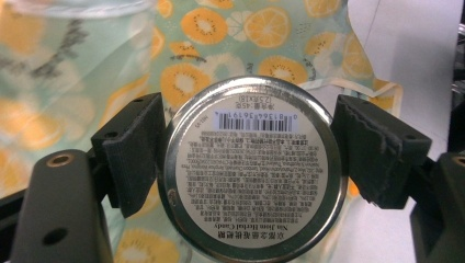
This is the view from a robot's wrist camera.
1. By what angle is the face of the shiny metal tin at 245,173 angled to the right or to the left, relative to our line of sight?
6 deg right
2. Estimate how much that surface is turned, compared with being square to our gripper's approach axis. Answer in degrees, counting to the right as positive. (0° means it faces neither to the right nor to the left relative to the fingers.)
4
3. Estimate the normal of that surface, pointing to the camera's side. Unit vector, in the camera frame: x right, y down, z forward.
x=0.06, y=-0.08, z=-1.00
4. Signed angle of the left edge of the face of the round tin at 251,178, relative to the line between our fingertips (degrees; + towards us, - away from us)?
3
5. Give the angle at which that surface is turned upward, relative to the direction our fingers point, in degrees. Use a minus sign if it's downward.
22
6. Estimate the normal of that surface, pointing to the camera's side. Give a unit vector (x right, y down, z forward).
x=0.06, y=-0.08, z=-0.99
